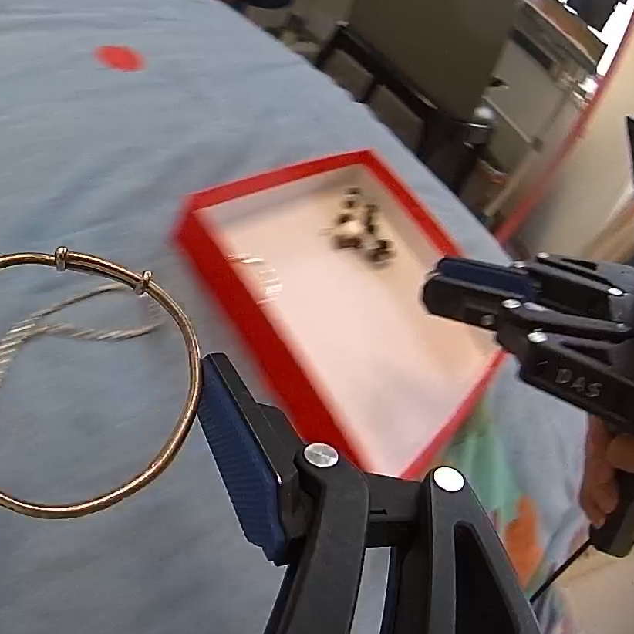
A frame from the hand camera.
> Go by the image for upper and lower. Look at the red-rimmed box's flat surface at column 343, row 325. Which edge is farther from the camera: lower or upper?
the upper edge
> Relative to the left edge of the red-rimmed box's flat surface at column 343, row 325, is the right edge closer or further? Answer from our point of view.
further
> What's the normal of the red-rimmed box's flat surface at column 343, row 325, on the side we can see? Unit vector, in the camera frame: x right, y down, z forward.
[0.52, -0.49, -0.70]
